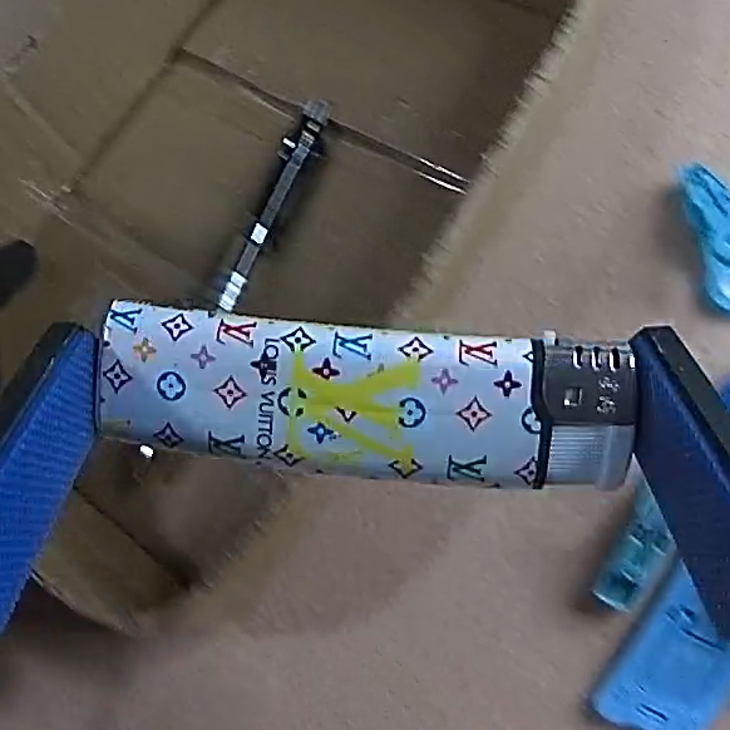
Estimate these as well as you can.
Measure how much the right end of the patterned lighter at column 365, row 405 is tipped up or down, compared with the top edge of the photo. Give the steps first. Ends: right column 635, row 424; left column 96, row 364
Result: 6° down
